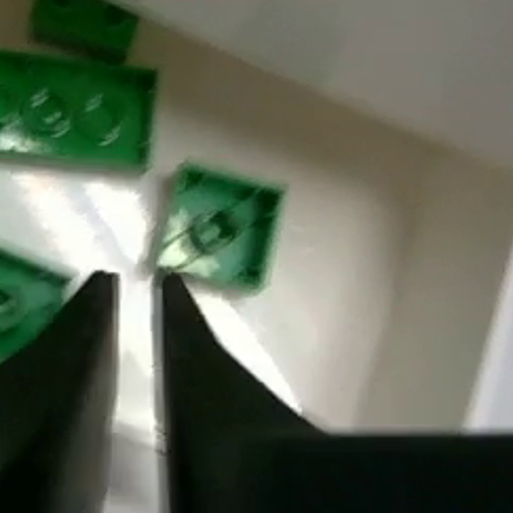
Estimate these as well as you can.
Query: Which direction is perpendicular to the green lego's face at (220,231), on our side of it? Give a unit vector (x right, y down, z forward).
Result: x=0.21, y=-0.07, z=-0.97
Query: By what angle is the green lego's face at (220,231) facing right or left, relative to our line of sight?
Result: 10° right
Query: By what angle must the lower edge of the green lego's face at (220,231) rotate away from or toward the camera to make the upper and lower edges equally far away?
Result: Turn it 6° away from the camera
